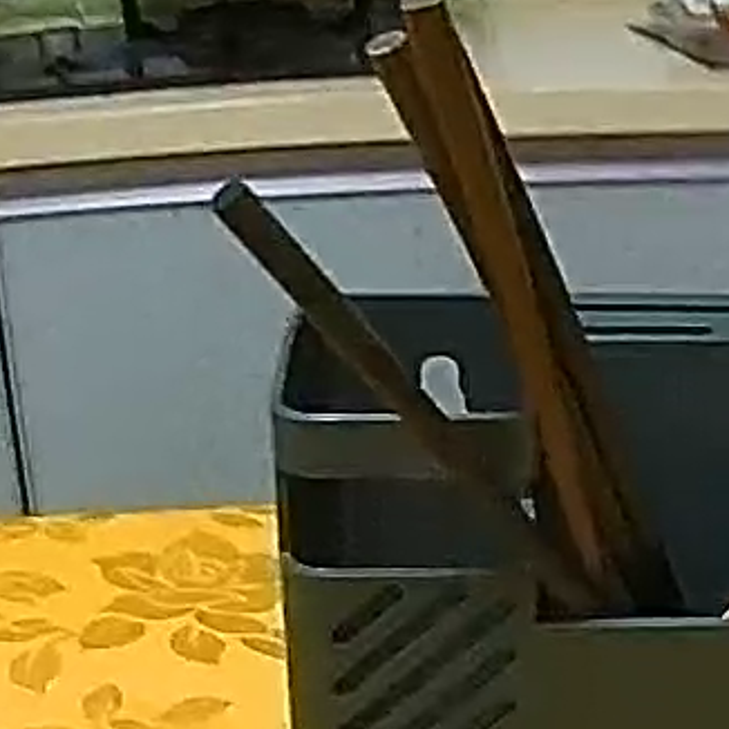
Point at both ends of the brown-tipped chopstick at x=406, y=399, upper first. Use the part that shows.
x=218, y=189 and x=591, y=613

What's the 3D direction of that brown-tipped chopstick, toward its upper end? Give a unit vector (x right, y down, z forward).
(-0.57, -0.64, -0.52)

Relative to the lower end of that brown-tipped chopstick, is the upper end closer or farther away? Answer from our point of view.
Closer.

